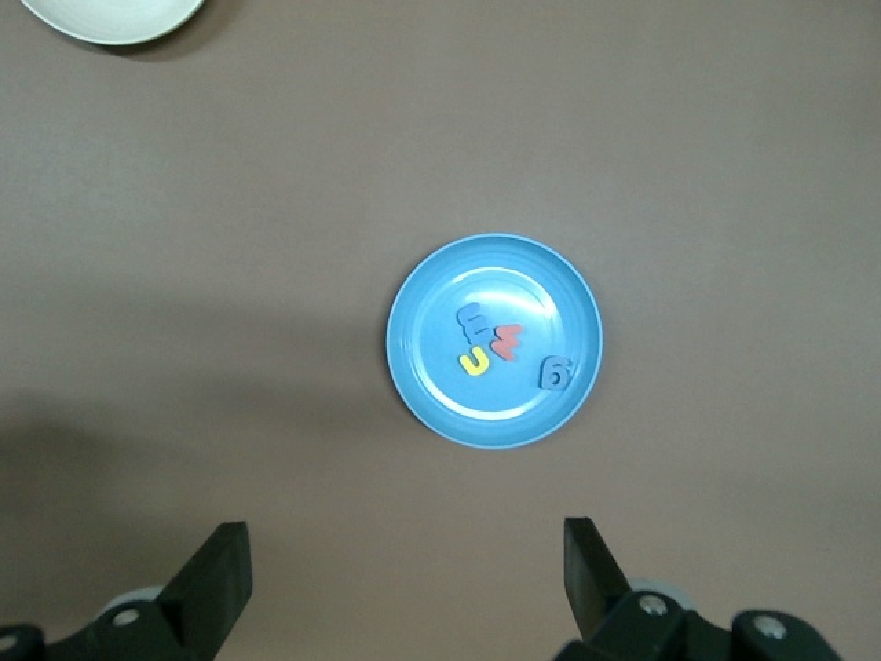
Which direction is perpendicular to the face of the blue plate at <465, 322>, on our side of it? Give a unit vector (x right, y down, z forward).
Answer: [0.01, 0.07, -1.00]
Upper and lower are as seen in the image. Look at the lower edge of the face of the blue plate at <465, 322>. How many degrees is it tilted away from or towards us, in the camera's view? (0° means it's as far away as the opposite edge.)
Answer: 3 deg away
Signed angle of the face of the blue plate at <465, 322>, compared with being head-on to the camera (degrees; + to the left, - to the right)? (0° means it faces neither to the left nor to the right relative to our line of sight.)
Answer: -3
